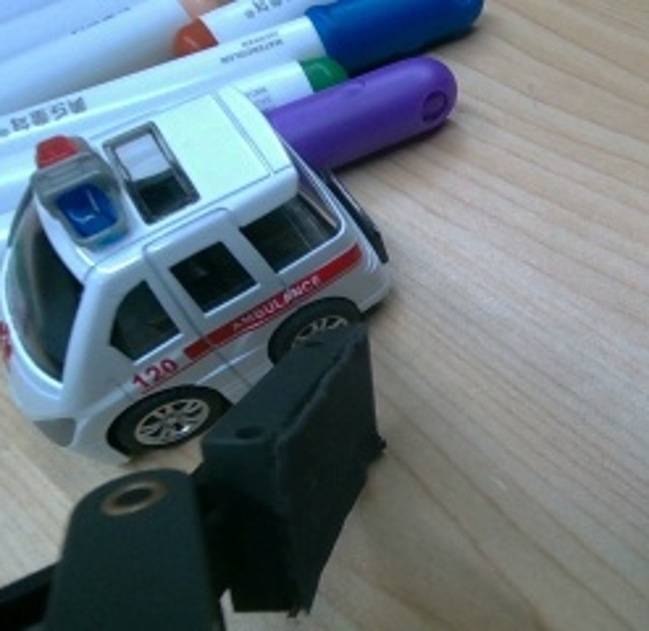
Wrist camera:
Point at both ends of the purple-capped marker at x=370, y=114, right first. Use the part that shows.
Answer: x=454, y=80 and x=283, y=149
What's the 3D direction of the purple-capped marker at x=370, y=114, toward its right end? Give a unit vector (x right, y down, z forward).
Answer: (0.88, -0.47, 0.00)
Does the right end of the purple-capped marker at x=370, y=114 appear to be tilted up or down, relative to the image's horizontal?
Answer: up
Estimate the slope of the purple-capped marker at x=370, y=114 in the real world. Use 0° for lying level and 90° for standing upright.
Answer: 1 degree
